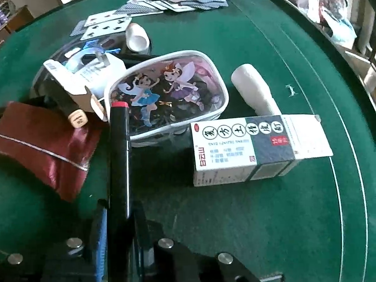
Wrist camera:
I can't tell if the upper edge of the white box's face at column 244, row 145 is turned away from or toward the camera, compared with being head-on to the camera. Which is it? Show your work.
Normal (right, down, forward): (-0.02, -0.47, -0.88)
Result: away

